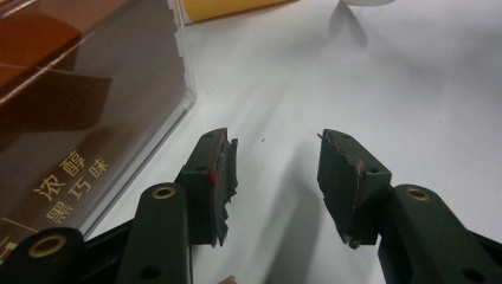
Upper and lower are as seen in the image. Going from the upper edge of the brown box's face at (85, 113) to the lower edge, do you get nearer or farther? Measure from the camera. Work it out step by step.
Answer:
Normal (right, down, forward): x=0.92, y=0.33, z=-0.20
Result: farther
